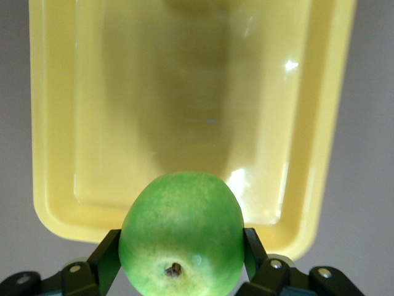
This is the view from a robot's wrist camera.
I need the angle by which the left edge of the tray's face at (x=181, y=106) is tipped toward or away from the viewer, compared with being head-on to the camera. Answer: 8 deg away
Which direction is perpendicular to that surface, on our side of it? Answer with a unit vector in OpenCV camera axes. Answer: x=-0.08, y=0.13, z=-0.99
